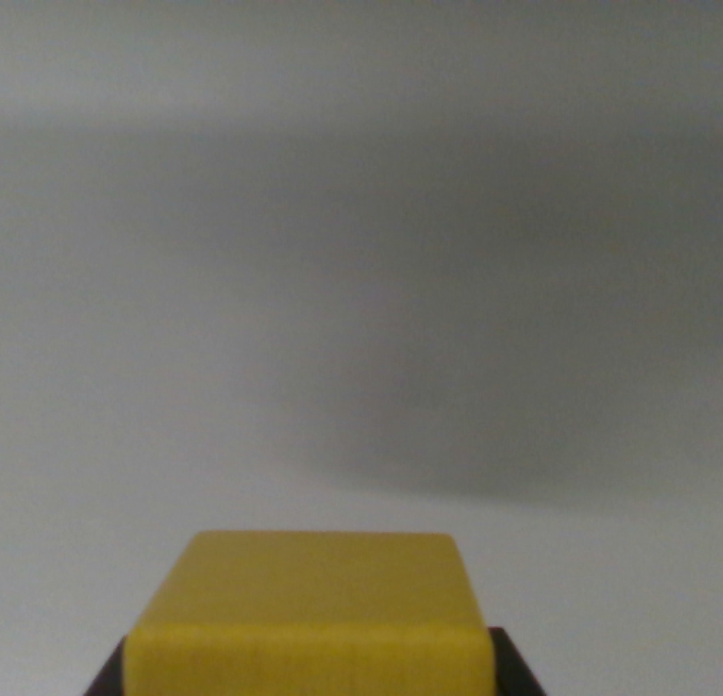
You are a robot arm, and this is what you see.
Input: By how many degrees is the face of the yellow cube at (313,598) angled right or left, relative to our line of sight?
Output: 0 degrees
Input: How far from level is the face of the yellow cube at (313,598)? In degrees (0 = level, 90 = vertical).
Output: 87 degrees
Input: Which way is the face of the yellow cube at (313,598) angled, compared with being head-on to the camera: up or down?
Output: Up
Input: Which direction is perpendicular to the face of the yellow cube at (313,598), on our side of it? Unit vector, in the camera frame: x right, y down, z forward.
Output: [0.00, -1.00, -0.05]
